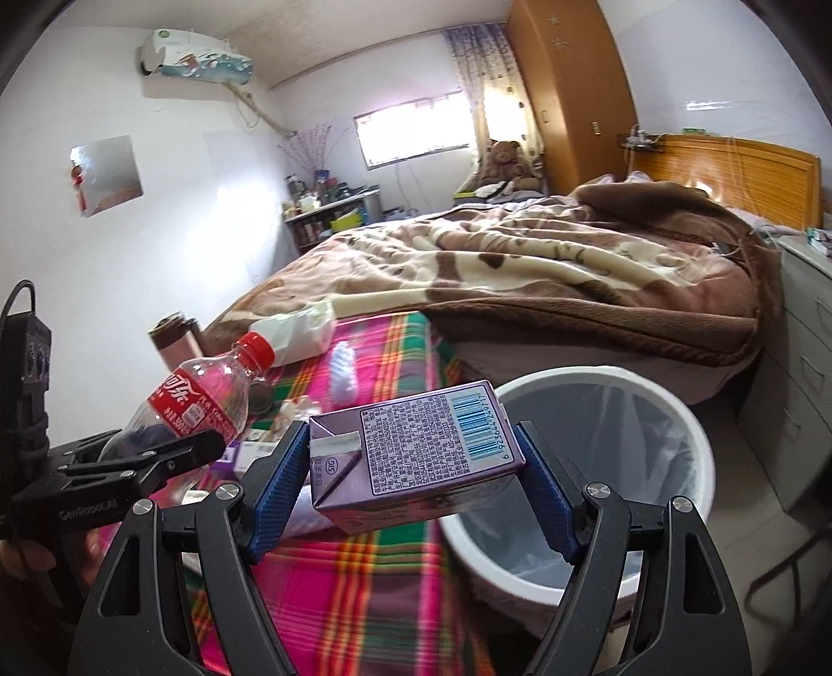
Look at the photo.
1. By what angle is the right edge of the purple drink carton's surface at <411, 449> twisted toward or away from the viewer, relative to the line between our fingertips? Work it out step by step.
Normal (right, down, forward): (-0.06, -0.65, -0.76)
Line between the fingertips: (1.00, 0.00, 0.03)
Result: Toward by 5 degrees
